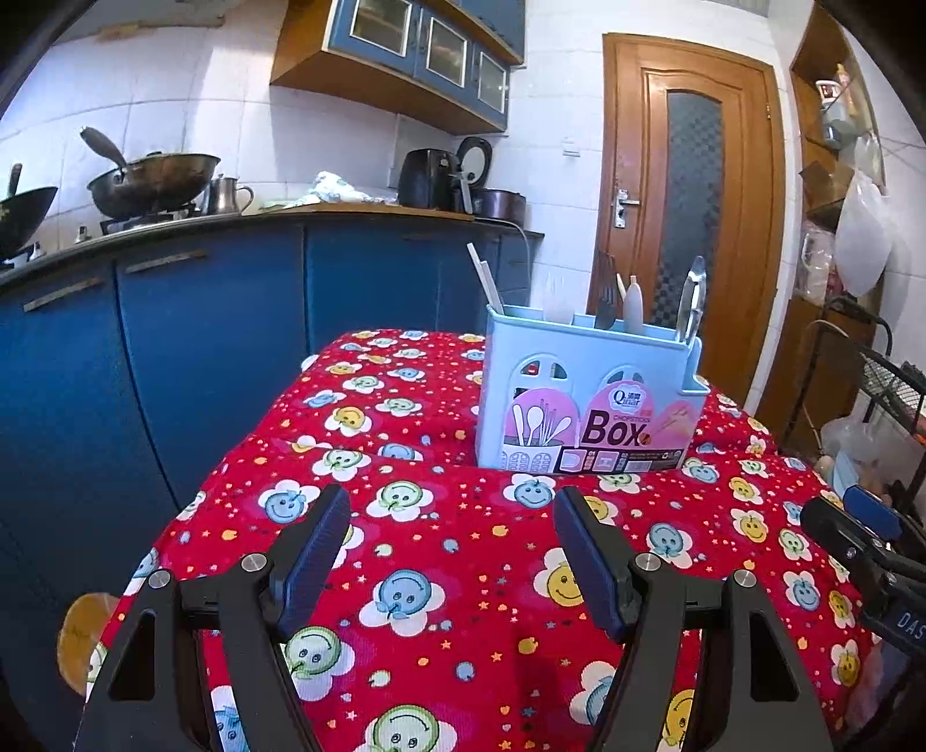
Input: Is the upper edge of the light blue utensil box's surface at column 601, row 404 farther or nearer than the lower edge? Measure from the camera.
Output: Nearer.
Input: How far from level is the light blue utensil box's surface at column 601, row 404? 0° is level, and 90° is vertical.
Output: 86°.
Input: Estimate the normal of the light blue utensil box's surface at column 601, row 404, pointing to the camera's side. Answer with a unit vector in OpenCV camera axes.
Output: x=0.04, y=0.34, z=-0.94
